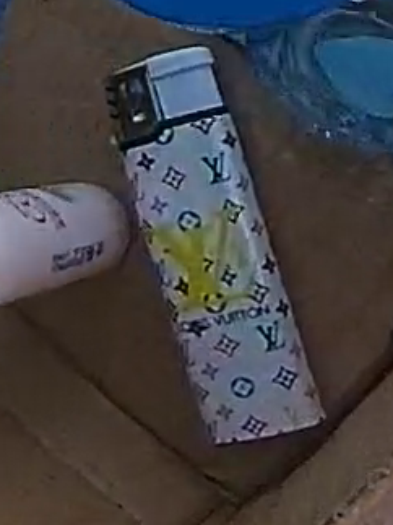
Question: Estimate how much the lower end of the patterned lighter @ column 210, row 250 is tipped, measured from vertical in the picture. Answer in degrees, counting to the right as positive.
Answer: 17

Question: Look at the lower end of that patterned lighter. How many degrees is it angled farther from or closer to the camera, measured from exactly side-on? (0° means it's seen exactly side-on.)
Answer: 4 deg farther from the camera.

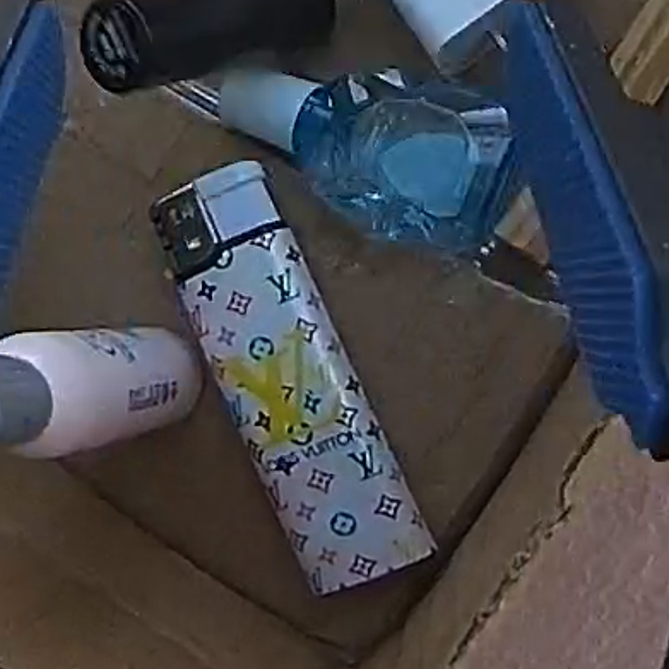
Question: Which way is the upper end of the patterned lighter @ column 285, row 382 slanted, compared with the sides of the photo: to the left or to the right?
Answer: To the left.

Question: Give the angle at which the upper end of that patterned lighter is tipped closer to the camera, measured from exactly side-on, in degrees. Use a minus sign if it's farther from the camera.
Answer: -1

